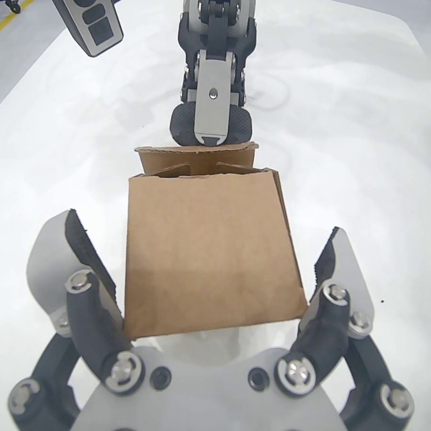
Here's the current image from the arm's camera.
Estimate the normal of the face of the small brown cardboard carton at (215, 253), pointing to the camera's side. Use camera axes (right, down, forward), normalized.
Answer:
(0.06, -0.46, -0.89)
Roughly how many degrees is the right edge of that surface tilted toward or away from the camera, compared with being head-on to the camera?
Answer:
4 degrees away
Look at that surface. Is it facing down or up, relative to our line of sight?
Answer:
Up
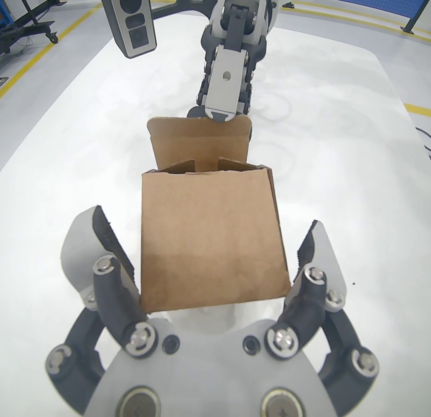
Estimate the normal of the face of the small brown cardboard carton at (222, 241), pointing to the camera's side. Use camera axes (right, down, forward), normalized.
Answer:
(0.14, -0.32, -0.94)
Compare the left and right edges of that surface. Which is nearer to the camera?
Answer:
Left
